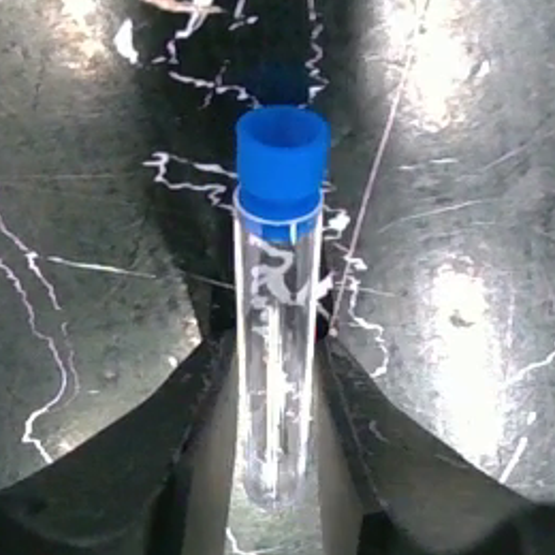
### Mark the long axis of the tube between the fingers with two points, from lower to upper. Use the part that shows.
(273, 509) and (280, 107)

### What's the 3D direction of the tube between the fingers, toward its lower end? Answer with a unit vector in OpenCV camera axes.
[-0.01, 0.67, 0.74]

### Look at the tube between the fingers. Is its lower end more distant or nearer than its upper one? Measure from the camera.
more distant

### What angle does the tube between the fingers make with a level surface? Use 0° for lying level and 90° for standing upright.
6°

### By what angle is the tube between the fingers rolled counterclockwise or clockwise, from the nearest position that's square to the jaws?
0°

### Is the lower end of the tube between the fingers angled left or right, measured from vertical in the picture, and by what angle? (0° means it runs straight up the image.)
1° left

